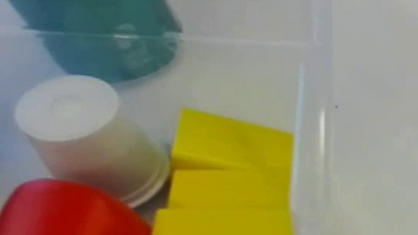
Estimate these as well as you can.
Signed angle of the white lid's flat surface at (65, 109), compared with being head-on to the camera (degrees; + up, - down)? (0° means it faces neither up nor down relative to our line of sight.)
42

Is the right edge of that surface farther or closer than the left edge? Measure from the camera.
closer

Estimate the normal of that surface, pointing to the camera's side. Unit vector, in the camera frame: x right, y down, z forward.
[-0.23, -0.63, -0.75]

